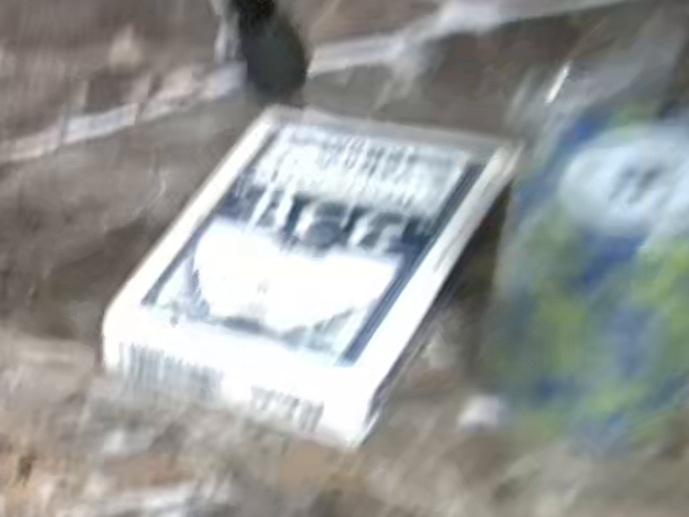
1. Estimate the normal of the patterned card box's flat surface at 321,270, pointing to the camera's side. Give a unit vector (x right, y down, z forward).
(0.07, -0.76, -0.64)
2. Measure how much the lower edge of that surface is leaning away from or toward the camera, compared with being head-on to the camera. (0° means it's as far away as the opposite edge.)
Toward the camera by 49°
